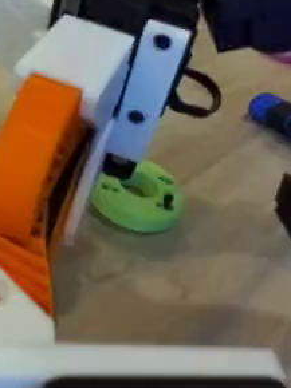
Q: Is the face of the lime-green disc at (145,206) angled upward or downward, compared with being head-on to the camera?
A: up
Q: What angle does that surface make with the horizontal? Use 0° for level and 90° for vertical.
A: 1 degree
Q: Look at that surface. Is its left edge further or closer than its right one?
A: closer
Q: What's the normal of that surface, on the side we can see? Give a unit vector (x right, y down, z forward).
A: [0.35, -0.73, -0.59]
